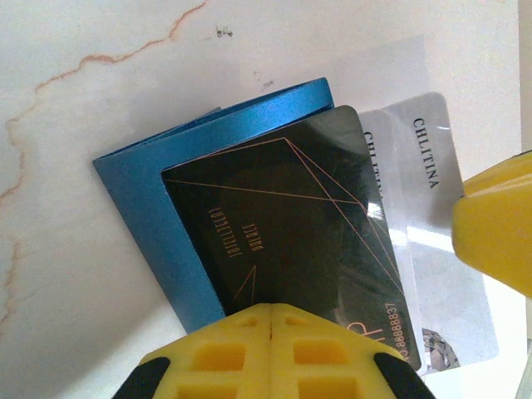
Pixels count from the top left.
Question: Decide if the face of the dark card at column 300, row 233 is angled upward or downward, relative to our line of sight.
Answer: downward

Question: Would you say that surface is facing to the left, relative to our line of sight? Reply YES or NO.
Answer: NO

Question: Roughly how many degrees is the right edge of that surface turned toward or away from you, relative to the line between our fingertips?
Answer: away from me by 5°

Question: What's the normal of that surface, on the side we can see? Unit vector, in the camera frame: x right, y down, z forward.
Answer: [0.08, 0.31, -0.95]

